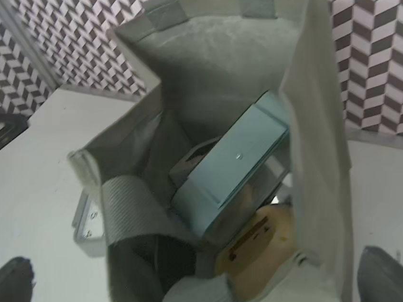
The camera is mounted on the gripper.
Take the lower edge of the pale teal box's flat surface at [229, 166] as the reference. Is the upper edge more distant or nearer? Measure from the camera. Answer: more distant
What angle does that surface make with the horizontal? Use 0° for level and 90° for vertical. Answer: 22 degrees
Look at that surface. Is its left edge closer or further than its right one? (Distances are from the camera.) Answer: further
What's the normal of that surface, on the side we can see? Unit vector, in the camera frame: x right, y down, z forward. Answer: [-0.30, -0.30, -0.91]
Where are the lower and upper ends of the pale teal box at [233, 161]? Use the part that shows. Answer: [184, 223] and [283, 100]
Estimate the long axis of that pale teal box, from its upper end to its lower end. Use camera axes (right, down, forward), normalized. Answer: [-0.66, 0.75, -0.04]
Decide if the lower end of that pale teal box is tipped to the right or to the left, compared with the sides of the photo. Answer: left
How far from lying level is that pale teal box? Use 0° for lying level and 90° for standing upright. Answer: 19 degrees
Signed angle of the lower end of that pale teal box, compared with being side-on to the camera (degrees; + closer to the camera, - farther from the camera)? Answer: 5
